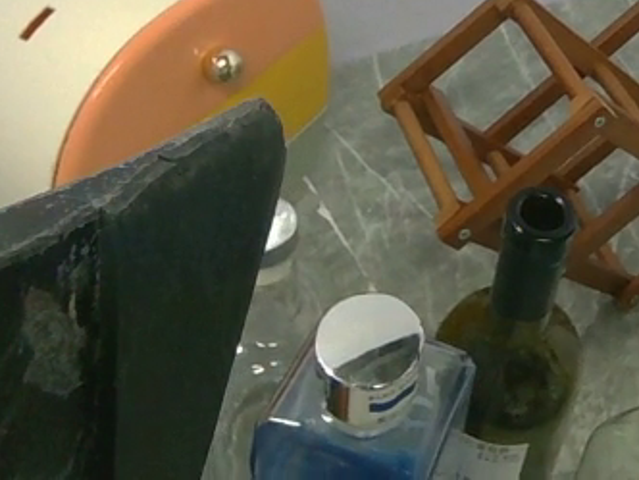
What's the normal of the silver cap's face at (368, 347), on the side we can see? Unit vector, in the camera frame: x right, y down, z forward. [-0.07, -0.63, -0.77]
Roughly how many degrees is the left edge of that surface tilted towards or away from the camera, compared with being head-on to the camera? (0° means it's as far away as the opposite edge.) 3° away.
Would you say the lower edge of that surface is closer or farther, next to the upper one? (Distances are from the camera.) Closer.
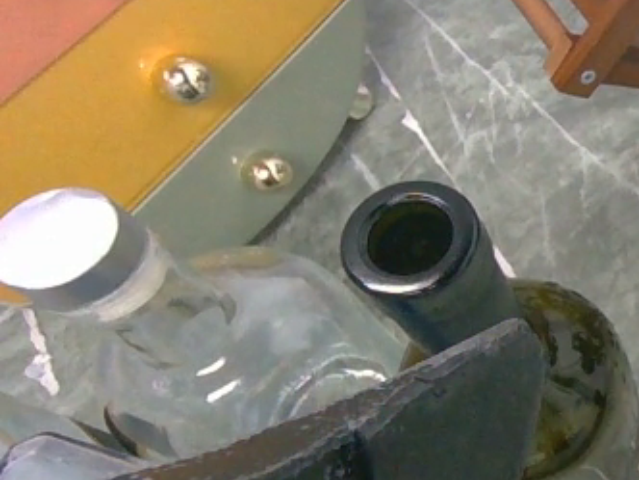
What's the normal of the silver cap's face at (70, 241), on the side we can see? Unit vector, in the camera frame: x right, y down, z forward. [-0.30, -0.42, -0.85]
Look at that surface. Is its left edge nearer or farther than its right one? Farther.
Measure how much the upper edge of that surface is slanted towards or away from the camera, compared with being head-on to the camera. 28° away.
